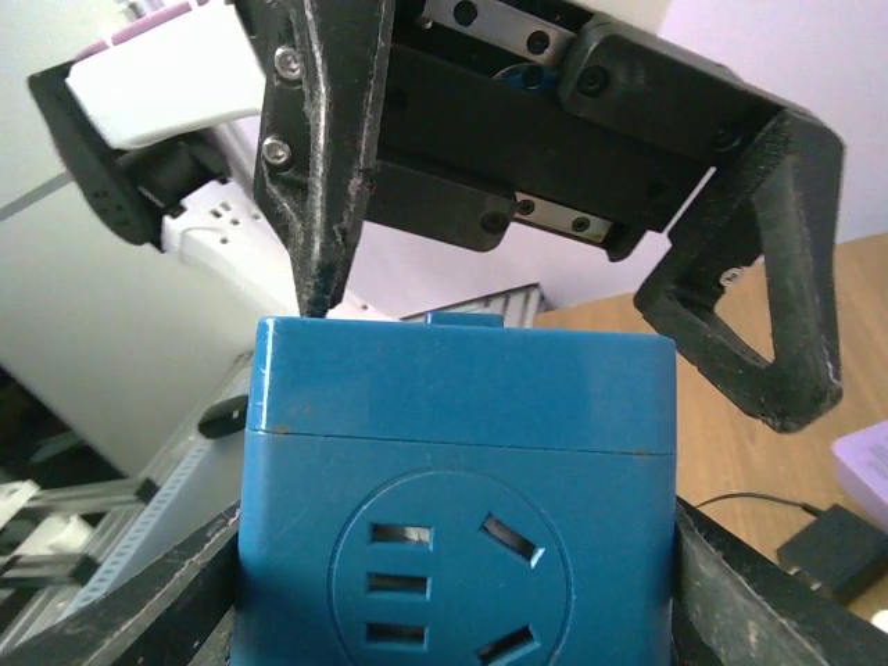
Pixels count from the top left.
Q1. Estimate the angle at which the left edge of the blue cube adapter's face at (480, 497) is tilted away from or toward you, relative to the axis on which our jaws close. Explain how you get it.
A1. Normal (right, down, forward): x=0.00, y=-0.08, z=-1.00
Line between the fingertips: x=1.00, y=-0.01, z=-0.01
Result: 1 degree toward.

